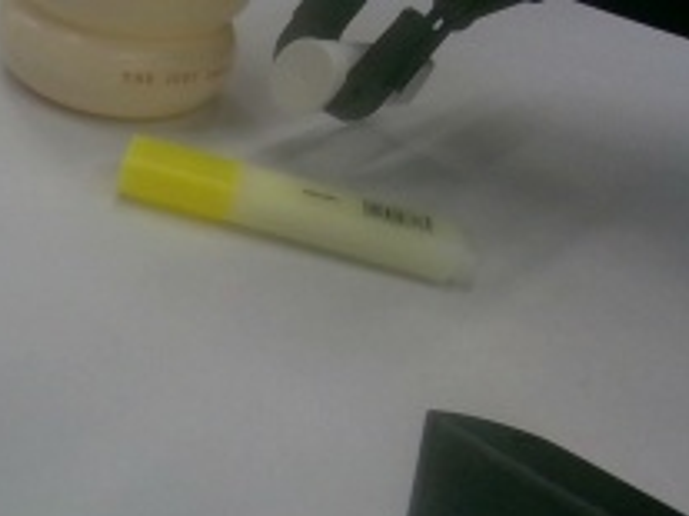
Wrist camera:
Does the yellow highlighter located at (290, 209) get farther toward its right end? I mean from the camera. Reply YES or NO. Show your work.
Ends: right (476, 262); left (123, 161)
Axis, left to right (right, down, forward): x=0.92, y=0.32, z=0.21
Result: YES
